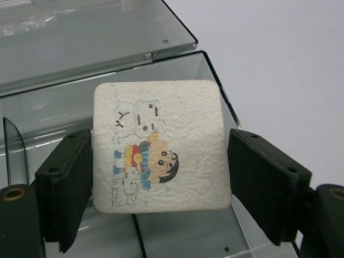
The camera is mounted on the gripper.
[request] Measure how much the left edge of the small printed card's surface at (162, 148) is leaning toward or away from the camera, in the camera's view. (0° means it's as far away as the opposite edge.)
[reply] 5° toward
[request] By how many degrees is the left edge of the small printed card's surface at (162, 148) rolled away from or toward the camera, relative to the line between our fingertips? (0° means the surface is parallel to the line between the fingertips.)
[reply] 0°
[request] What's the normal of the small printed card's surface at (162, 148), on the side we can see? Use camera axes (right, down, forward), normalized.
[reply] [0.13, -0.21, -0.97]
